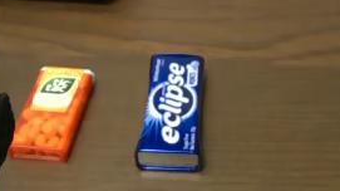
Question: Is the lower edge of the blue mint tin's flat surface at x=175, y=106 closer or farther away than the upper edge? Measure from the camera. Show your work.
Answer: Normal (right, down, forward): (-0.03, -0.60, -0.80)
Result: Closer

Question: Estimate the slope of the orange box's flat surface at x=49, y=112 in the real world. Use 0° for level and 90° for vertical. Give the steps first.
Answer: Normal (right, down, forward): (-0.03, -0.55, -0.83)
Up: (-0.03, -0.62, -0.78)
Result: 5 degrees

